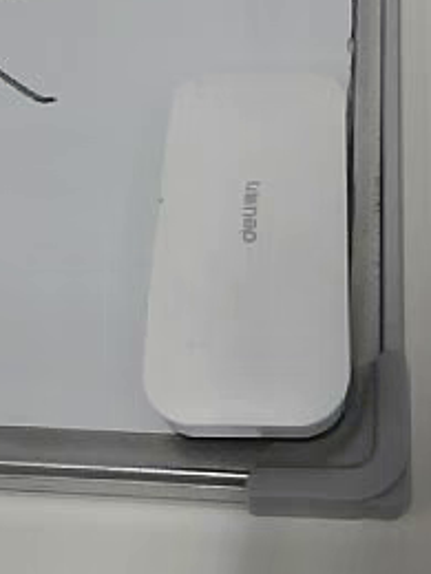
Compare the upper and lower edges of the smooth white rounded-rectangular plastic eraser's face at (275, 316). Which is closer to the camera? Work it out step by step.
Normal (right, down, forward): x=-0.11, y=-0.52, z=-0.85
Result: Lower
